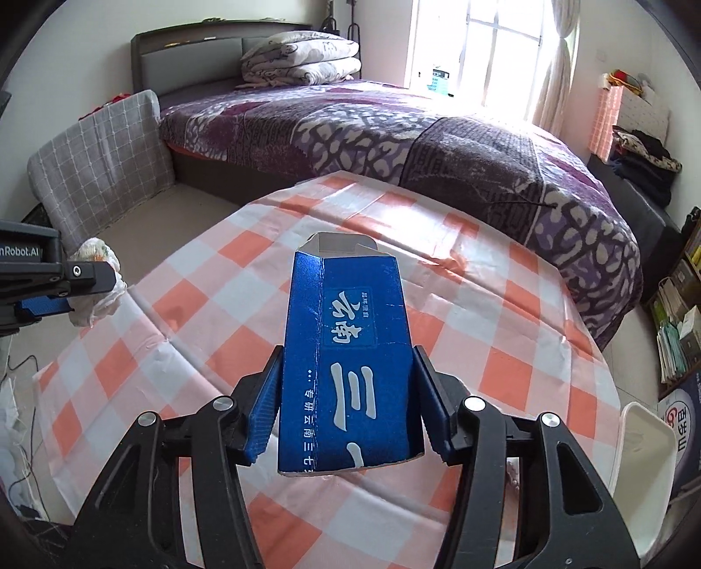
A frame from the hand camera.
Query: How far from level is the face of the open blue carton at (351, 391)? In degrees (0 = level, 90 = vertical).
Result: 2 degrees
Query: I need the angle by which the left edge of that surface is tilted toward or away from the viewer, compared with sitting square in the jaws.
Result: toward by 3 degrees
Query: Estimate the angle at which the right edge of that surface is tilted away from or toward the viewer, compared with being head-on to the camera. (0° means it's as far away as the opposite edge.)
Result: away by 4 degrees
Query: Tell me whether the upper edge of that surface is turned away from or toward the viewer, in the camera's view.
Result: away
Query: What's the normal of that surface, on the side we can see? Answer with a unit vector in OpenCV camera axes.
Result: x=0.06, y=-0.63, z=-0.77
